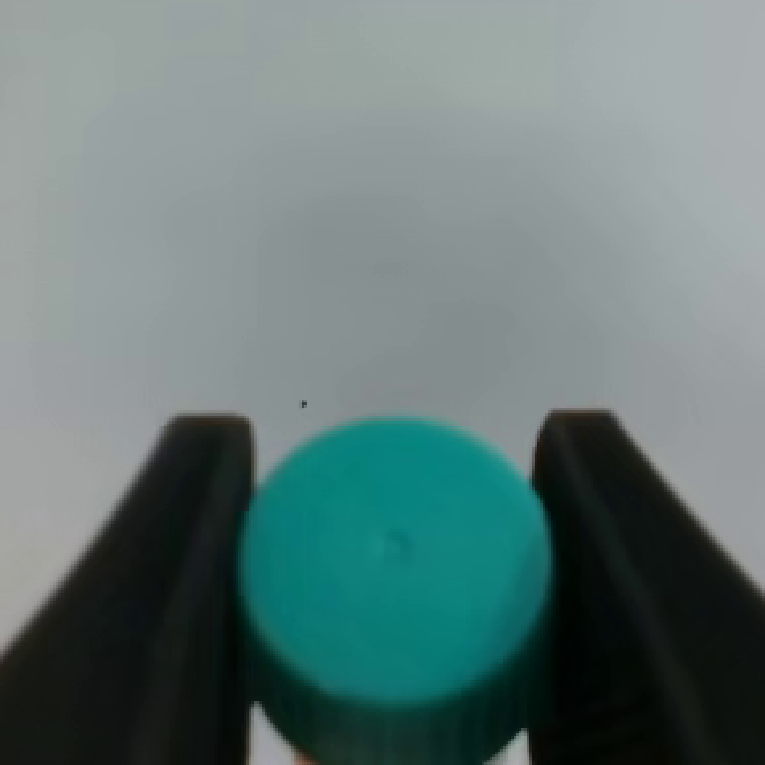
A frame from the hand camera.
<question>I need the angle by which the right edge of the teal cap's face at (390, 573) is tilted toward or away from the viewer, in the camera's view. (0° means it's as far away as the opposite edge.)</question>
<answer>Away from the viewer by 2 deg.</answer>
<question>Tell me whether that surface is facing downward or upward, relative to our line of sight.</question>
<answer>Upward.</answer>
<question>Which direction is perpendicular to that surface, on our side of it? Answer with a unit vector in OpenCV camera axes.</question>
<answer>[0.02, -0.62, -0.79]</answer>
